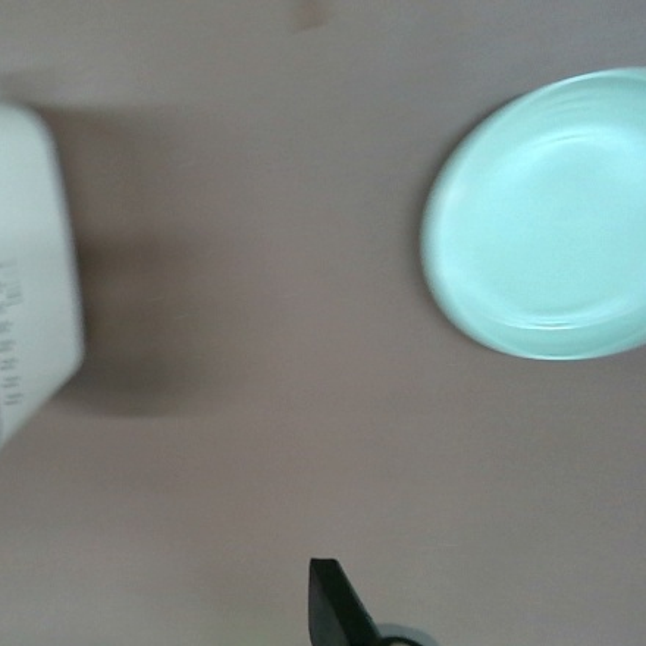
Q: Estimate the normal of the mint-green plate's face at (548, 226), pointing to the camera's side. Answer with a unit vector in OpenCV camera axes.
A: [0.06, 0.28, -0.96]
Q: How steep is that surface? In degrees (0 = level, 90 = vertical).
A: 2 degrees
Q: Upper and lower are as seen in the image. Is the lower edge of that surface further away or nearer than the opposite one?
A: further away
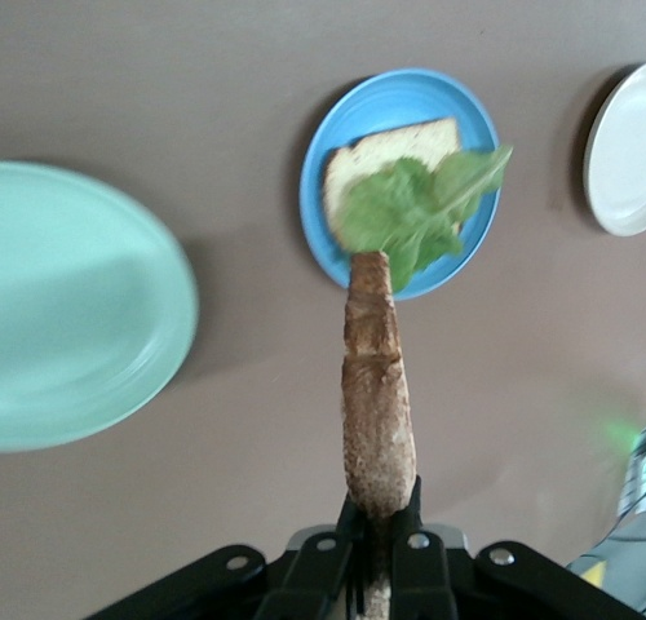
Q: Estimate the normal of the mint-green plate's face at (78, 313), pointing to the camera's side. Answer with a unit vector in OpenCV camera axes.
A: [0.36, 0.36, -0.86]
